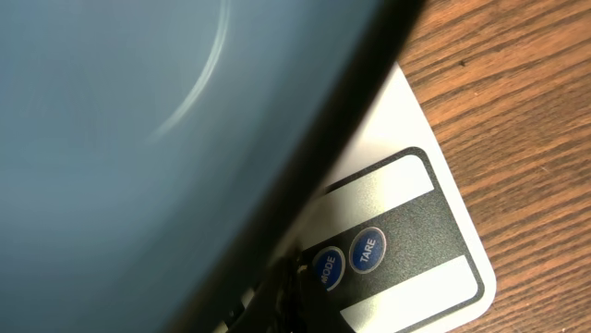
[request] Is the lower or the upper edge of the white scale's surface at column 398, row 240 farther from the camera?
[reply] The lower edge
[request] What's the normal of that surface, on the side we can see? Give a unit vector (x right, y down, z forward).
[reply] [-0.04, 0.09, -1.00]
